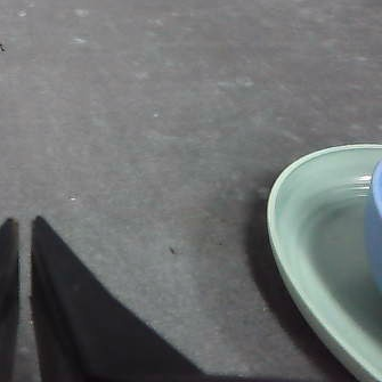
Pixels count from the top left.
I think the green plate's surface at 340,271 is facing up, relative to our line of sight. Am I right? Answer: yes
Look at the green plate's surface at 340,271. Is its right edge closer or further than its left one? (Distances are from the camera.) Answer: further
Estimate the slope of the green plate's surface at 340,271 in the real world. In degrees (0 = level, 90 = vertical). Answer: 1°
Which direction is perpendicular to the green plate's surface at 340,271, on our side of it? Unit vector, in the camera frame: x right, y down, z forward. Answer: x=0.22, y=-0.76, z=-0.61
